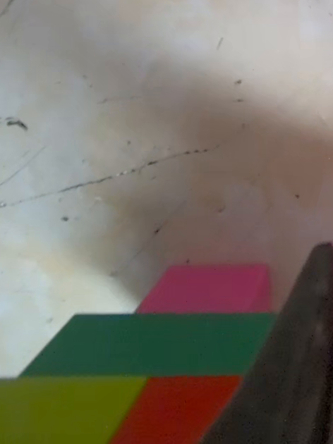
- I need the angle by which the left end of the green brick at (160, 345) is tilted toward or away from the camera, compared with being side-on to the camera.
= 26 degrees away
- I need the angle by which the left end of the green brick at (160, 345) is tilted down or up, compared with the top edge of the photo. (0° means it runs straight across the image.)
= 0 degrees
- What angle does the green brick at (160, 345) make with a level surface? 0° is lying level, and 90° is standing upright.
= 1 degree
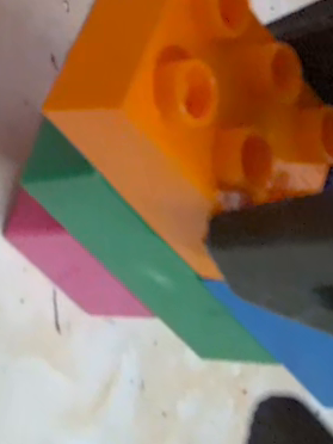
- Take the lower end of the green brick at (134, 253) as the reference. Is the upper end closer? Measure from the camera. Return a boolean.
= true
